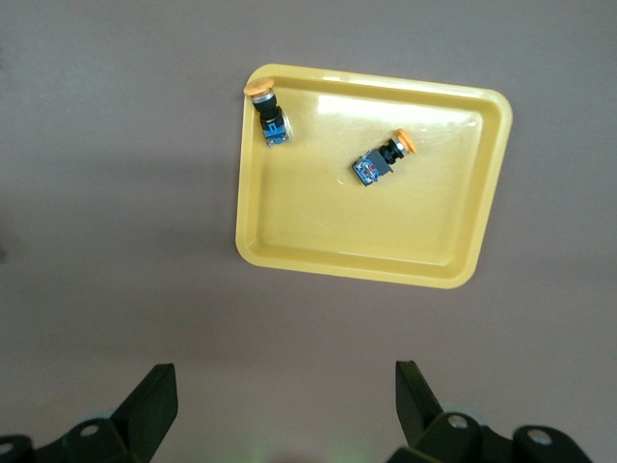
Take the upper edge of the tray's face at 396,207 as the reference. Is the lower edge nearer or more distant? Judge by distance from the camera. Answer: more distant
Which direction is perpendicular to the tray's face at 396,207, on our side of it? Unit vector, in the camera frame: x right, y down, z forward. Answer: (-0.06, 0.27, -0.96)
